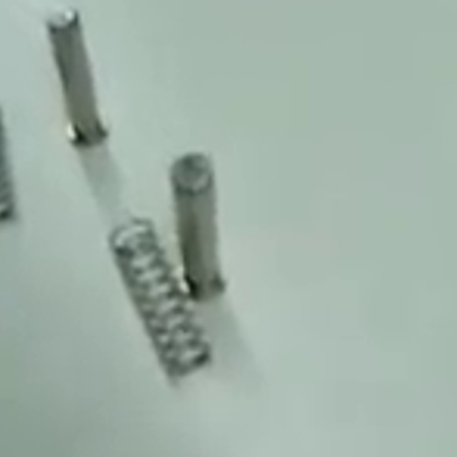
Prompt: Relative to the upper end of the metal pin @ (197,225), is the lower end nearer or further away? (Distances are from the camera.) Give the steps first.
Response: Ends: lower (205,297); upper (190,153)
Axis, upper to lower (right, down, forward): (0.02, 0.58, 0.82)
Result: further away

